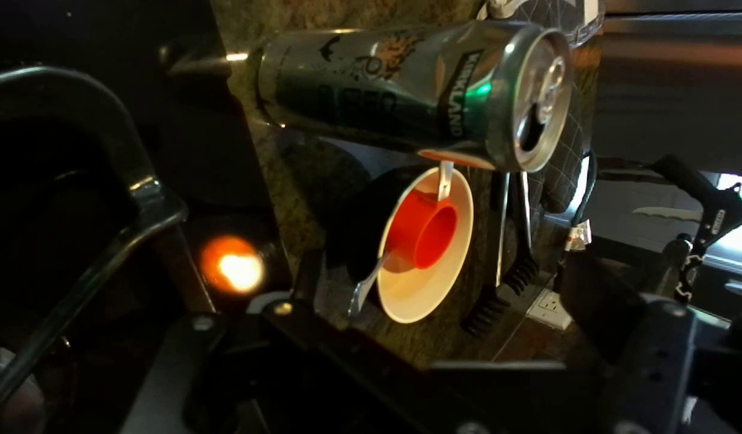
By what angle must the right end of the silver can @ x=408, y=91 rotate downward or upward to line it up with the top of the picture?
turn it upward by 6 deg
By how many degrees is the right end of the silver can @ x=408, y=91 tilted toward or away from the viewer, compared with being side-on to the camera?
toward the viewer by 40 deg
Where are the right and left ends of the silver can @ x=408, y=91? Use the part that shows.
x=568, y=107 and x=256, y=75
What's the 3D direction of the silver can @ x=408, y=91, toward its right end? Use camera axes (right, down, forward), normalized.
(0.76, 0.26, -0.60)
